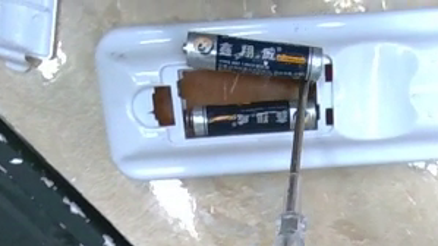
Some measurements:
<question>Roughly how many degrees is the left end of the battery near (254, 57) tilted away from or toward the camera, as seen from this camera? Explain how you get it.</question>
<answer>Ends: left (183, 49); right (324, 64)
Axis, right to left (right, down, forward): x=-1.00, y=-0.07, z=0.07
Result: 1 degree away</answer>
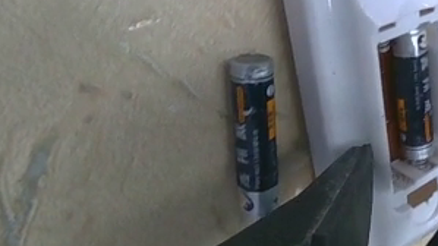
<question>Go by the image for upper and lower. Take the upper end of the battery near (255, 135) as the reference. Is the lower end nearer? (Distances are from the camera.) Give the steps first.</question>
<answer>Ends: lower (259, 218); upper (251, 53)
Axis, upper to lower (right, down, forward): x=0.07, y=0.91, z=0.40
Result: no</answer>
